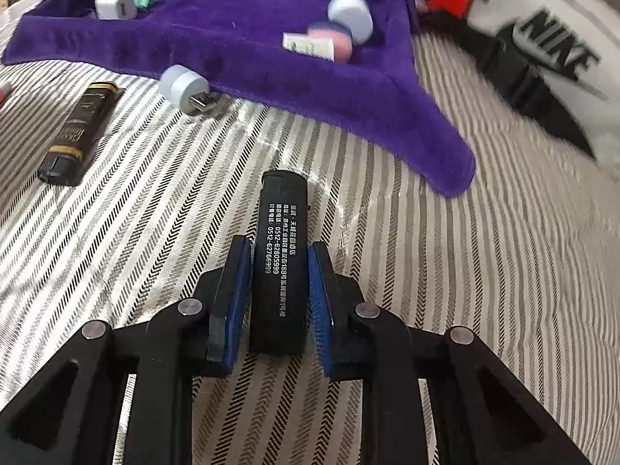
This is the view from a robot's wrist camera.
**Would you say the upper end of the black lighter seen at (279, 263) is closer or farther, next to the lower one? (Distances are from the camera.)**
farther

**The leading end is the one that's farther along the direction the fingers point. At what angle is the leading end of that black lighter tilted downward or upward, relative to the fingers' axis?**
36° up

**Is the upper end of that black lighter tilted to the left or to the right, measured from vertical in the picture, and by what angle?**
3° right

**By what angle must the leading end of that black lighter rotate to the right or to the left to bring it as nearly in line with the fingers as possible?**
turn it 3° left

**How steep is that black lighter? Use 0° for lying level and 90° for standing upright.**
0°

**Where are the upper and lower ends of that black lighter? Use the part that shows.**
(284, 170) and (275, 356)

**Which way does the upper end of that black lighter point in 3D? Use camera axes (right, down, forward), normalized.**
x=-0.01, y=-0.88, z=0.47

